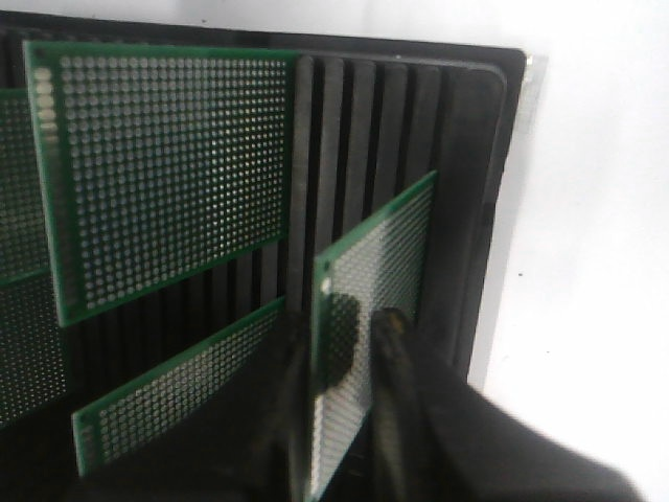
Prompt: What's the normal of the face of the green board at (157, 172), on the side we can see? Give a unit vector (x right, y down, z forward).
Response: x=0.82, y=0.26, z=-0.51

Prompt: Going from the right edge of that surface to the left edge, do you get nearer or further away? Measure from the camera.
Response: Nearer.

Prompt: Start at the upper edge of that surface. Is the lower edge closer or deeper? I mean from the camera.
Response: Deeper.

